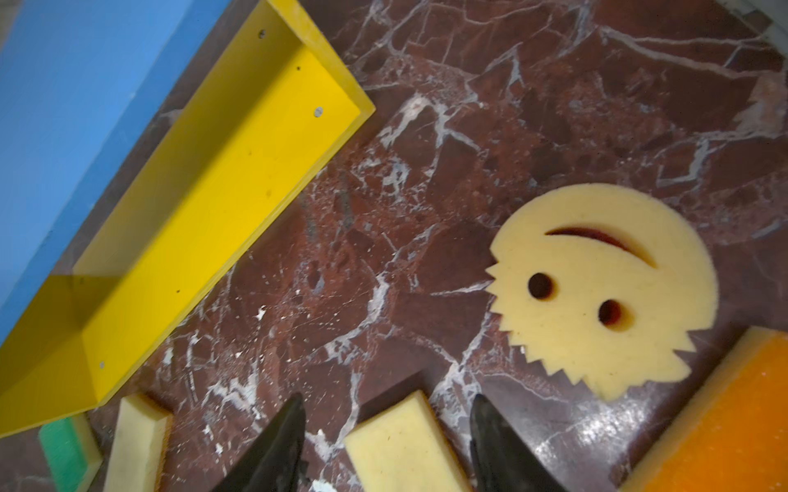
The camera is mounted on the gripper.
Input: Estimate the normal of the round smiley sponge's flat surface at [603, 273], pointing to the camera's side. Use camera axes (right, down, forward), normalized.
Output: (-0.36, -0.10, -0.93)
